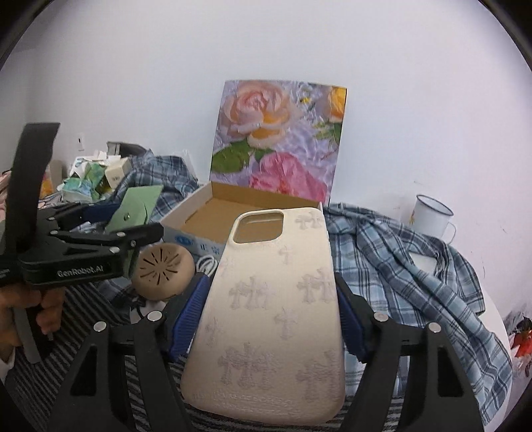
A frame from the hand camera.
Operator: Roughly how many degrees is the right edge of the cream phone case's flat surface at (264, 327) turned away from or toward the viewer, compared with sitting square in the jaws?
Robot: 9° toward
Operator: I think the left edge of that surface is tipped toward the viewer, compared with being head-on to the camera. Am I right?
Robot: No
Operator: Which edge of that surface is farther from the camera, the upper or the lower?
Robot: Upper
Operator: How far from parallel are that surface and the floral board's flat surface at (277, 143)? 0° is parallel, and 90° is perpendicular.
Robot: 73°
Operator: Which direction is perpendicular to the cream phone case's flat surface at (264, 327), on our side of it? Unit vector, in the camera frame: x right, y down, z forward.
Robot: x=-0.15, y=-0.85, z=-0.50
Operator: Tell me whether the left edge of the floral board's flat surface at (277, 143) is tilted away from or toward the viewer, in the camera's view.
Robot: Away
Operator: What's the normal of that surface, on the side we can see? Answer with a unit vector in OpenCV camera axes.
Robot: x=-0.28, y=0.25, z=-0.93
